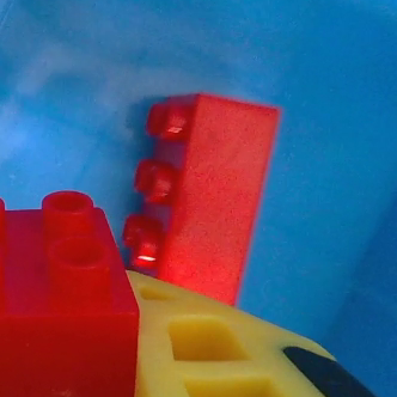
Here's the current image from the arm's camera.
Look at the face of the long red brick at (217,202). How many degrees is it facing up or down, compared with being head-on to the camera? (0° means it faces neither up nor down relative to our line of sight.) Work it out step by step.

Normal (right, down, forward): x=0.28, y=0.19, z=-0.94
Result: down by 12 deg

